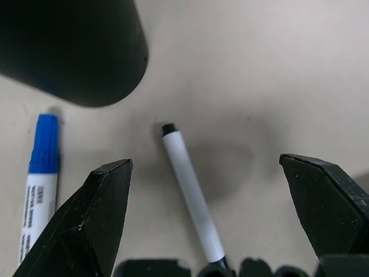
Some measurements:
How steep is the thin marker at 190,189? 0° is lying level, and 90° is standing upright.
0 degrees
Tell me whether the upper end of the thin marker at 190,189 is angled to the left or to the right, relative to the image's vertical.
left
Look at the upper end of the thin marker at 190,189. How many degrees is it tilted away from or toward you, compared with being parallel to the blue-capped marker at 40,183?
0 degrees
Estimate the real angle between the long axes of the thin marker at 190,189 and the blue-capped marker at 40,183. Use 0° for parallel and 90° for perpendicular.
23 degrees
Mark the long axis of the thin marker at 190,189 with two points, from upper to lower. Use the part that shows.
167,124 and 217,261
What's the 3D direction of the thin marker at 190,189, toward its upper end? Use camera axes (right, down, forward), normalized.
x=-0.34, y=-0.93, z=0.16
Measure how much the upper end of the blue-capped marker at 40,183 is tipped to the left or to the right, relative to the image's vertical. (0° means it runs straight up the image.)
right by 9 degrees
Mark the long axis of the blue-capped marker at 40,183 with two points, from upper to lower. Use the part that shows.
51,114 and 28,262
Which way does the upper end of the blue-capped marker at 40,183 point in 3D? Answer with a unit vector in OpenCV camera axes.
x=0.06, y=-0.98, z=0.16
